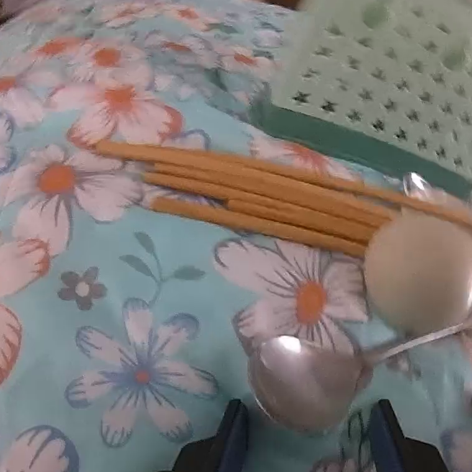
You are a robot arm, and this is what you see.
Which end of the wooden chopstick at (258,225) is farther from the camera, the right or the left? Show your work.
Ends: right (364,251); left (151,203)
Axis, left to right (right, down, forward): (0.96, 0.21, 0.19)
Result: the right end

